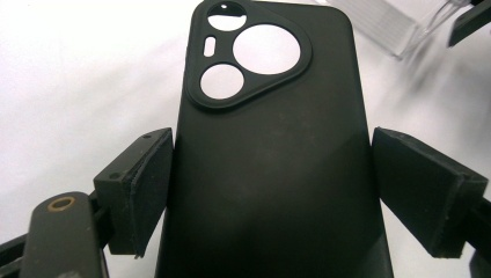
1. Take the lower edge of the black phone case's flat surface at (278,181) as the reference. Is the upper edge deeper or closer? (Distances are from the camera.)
Deeper
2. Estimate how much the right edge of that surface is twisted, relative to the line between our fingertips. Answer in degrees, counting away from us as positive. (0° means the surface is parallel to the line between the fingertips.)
0
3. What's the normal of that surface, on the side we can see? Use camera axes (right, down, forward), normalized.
[0.00, -0.32, -0.95]
